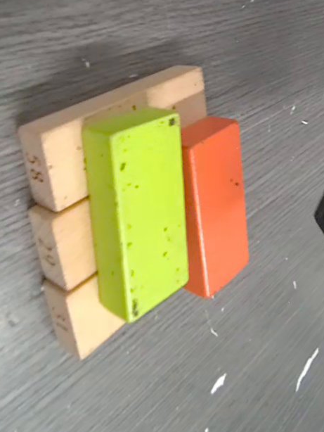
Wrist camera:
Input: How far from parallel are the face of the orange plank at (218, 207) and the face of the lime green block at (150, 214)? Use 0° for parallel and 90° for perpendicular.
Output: 4°
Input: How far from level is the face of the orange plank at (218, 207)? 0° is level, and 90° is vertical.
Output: 2°
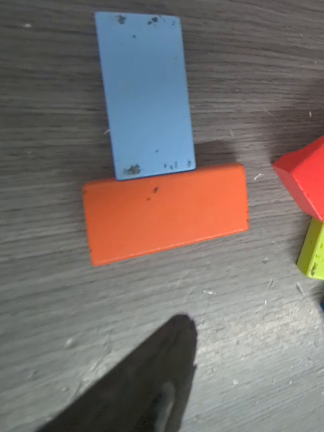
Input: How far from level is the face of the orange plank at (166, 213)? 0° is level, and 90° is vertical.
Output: 1°
